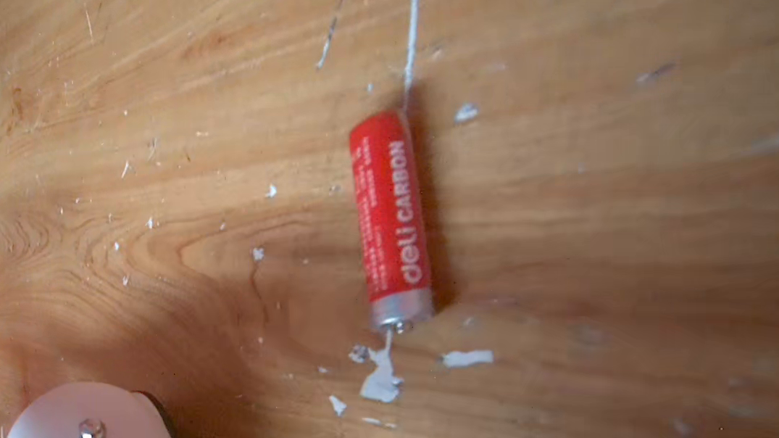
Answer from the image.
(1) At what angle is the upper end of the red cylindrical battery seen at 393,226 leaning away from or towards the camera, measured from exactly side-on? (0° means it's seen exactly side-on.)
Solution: away by 18°
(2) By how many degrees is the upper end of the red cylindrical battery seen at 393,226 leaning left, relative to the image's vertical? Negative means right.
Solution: 7
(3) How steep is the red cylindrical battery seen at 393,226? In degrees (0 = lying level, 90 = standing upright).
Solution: 0°
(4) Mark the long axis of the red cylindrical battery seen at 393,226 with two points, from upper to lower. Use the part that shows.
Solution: 378,114 and 406,330
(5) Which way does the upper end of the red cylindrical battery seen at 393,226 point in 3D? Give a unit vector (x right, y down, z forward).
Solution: (-0.20, -0.93, 0.31)
